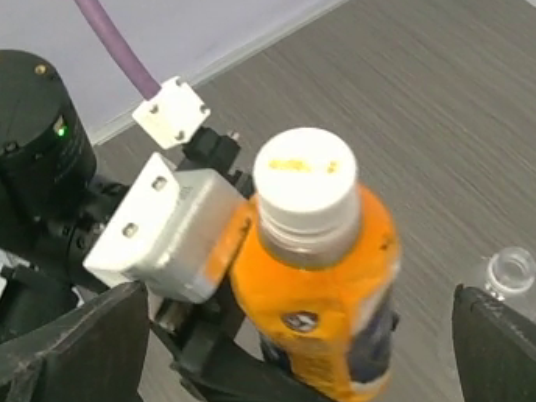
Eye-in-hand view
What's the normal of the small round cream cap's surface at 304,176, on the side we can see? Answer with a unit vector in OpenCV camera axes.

x=-0.05, y=-0.49, z=-0.87

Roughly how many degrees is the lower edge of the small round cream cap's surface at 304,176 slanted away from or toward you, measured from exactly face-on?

32° toward me.

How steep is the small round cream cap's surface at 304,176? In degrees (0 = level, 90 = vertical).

7°.

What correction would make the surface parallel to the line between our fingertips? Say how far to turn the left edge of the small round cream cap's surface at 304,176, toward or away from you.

0°.

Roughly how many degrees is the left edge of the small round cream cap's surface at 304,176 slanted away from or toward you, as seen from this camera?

0°.

